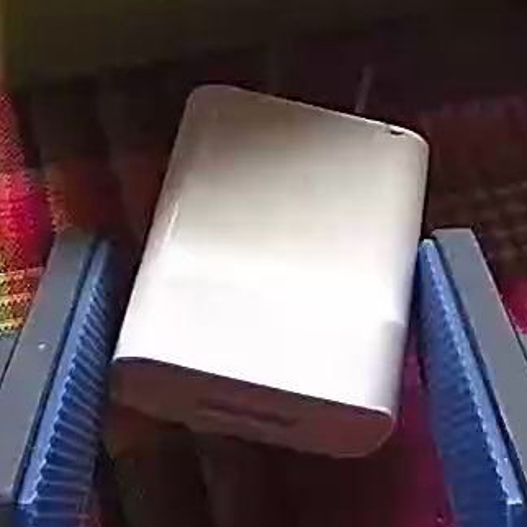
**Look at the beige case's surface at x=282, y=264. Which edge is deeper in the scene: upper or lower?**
Upper

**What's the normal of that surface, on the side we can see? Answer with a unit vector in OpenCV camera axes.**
(0.10, -0.48, -0.87)

